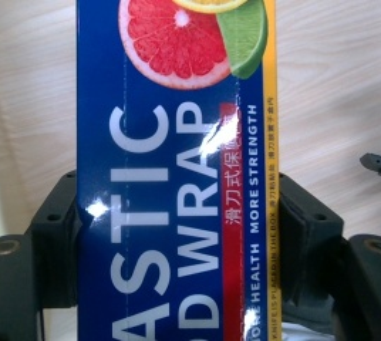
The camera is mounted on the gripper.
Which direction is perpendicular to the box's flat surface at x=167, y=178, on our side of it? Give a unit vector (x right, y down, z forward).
x=0.16, y=-0.05, z=-0.99
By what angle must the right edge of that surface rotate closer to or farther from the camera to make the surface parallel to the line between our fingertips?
0°
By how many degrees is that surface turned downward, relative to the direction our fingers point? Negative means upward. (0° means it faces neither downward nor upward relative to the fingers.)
-20
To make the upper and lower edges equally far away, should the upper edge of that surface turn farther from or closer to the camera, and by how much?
turn it closer to the camera by 1°
